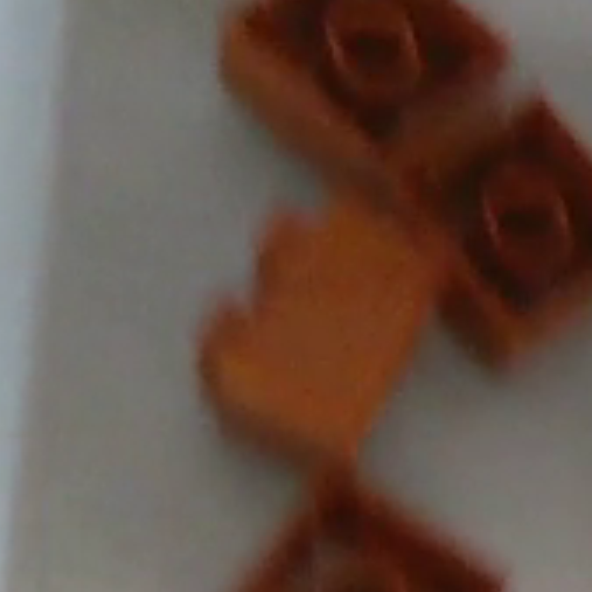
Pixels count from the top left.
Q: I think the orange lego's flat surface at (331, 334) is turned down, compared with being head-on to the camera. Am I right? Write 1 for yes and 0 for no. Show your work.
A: Normal (right, down, forward): (0.04, -0.38, -0.92)
Result: 0
